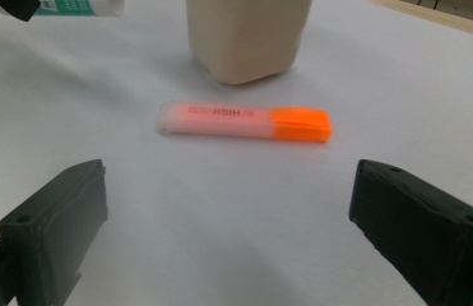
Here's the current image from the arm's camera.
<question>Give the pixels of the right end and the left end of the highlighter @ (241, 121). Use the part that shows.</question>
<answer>(331, 128) and (158, 116)</answer>
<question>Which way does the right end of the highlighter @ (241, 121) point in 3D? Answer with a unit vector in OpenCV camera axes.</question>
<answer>x=0.99, y=0.08, z=0.08</answer>
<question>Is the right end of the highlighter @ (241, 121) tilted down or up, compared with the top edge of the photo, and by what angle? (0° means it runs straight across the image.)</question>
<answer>Down by 4°</answer>
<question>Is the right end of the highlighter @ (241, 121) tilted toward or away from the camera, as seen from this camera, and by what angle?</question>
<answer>Away by 5°</answer>
